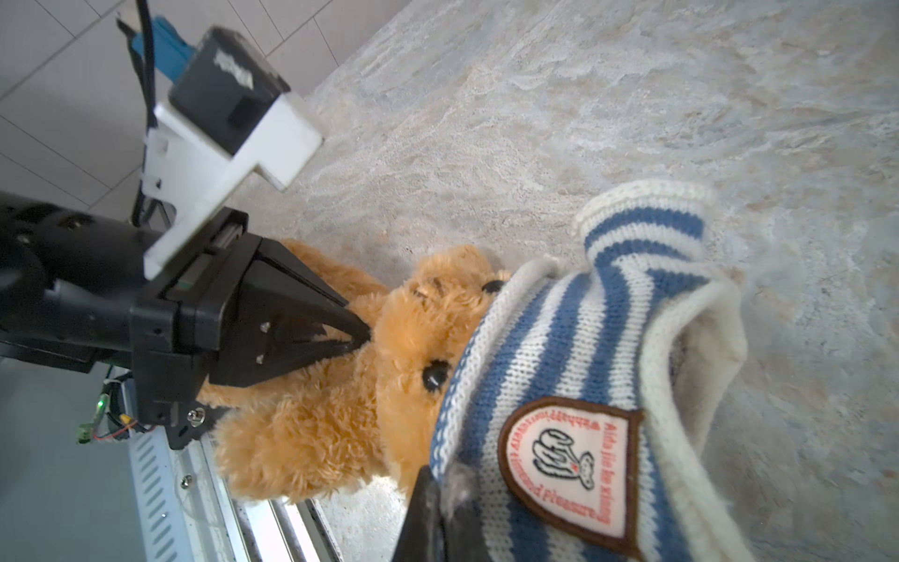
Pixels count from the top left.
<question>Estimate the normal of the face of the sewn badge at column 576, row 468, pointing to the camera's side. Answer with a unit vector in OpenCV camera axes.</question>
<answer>(-0.09, -0.42, -0.90)</answer>
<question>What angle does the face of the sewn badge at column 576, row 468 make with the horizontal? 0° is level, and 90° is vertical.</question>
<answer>10 deg.</answer>
